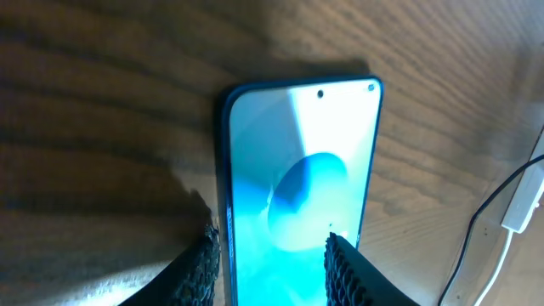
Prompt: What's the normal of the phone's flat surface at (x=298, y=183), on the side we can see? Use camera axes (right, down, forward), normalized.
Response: x=0.56, y=0.31, z=-0.77

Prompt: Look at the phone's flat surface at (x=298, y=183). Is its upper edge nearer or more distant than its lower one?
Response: nearer

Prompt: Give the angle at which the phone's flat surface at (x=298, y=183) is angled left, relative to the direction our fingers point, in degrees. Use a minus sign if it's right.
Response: -34

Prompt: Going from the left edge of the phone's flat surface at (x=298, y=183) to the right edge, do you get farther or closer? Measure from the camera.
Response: farther

